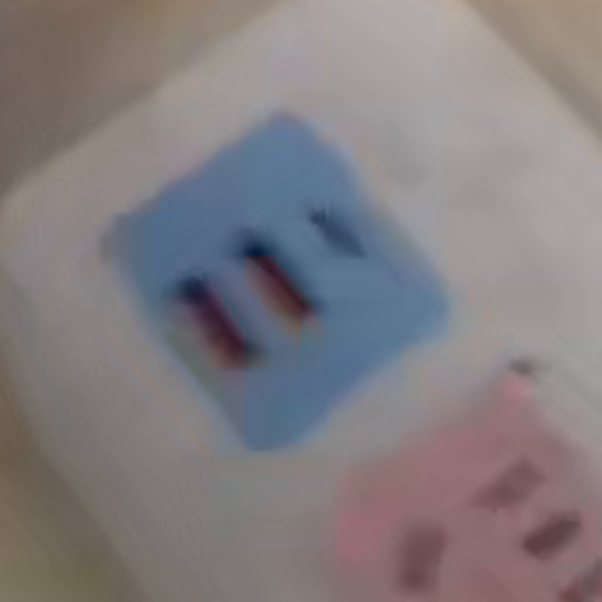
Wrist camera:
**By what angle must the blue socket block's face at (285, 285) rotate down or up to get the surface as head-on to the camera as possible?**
Turn it 35° down.

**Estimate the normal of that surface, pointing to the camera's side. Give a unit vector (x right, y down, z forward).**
(0.03, -0.56, -0.83)

